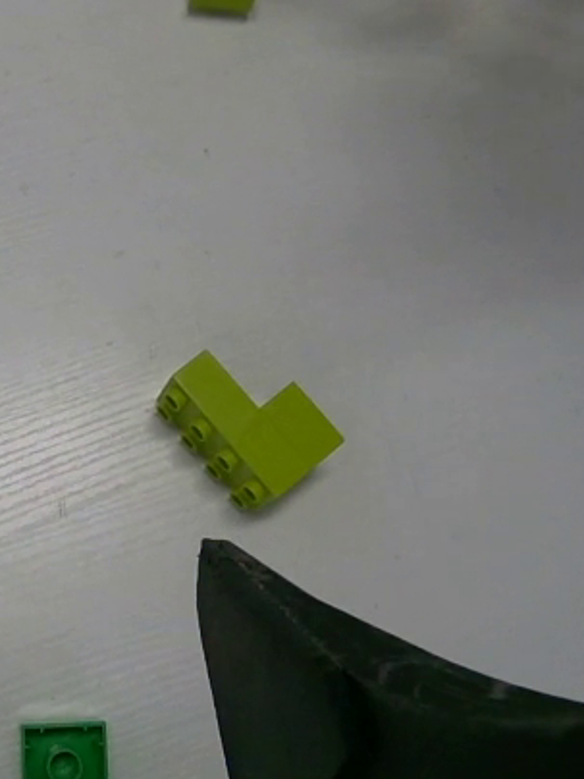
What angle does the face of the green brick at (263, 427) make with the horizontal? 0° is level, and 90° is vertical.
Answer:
1 degree.
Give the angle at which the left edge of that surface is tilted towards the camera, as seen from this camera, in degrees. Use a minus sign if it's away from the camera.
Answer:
19
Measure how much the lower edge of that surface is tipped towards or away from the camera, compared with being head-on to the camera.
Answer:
16 degrees towards.
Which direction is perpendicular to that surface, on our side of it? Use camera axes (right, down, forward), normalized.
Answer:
x=0.34, y=-0.31, z=-0.89
